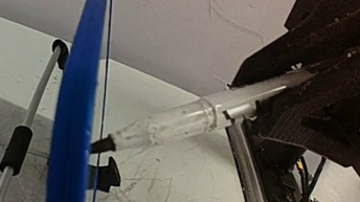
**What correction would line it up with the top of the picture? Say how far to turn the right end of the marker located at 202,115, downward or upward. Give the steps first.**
Ends: right 311,74; left 91,152
Result: Turn it down by 19 degrees

